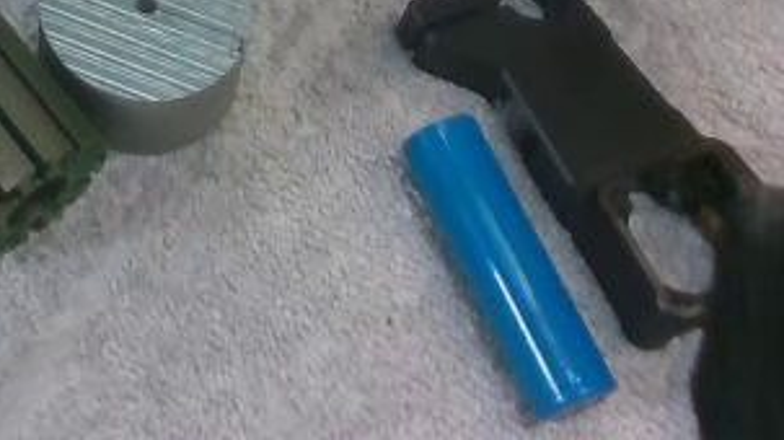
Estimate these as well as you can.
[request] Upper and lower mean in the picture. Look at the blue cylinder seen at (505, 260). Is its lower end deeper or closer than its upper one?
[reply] Closer
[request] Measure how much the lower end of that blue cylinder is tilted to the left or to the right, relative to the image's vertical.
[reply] To the right by 28°
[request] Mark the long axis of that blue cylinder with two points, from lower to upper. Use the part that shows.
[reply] (583, 406) and (431, 123)
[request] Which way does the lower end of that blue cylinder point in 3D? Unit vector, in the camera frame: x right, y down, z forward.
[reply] [0.42, 0.88, -0.22]
